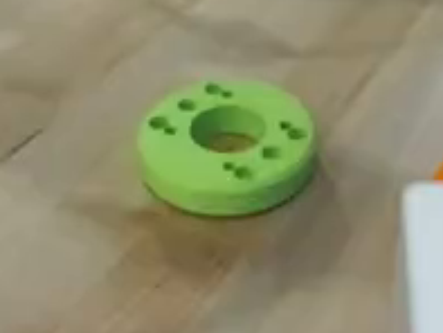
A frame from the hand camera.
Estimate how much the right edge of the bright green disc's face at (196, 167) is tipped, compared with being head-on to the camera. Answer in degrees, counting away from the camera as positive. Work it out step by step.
Normal (right, down, forward): (-0.05, -0.74, -0.67)
Result: -6
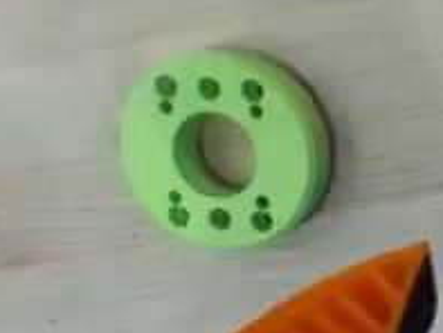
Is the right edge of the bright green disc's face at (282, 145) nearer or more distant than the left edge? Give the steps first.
Normal (right, down, forward): (-0.50, 0.18, -0.85)
Result: nearer
